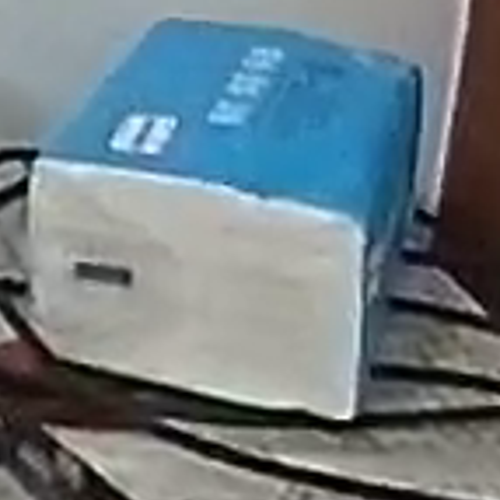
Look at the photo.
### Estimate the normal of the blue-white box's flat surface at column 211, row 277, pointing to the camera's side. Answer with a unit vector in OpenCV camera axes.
(-0.14, 0.29, -0.94)

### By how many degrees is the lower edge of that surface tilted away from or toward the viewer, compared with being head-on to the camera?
18° away.

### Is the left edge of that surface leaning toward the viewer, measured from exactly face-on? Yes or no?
No.

